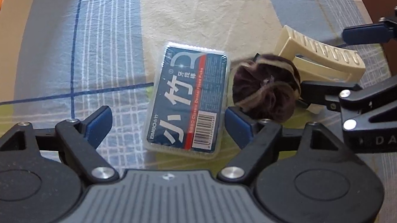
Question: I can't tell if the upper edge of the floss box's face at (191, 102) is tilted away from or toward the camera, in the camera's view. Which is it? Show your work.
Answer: Normal (right, down, forward): [0.08, -0.17, -0.98]
Result: away

